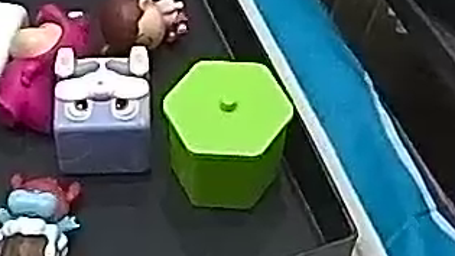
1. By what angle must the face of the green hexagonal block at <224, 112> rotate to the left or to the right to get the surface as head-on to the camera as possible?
0°
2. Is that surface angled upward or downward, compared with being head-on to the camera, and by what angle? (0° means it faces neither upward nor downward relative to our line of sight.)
up by 37°
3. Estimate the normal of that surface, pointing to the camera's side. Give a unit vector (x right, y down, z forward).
x=0.00, y=-0.59, z=-0.81
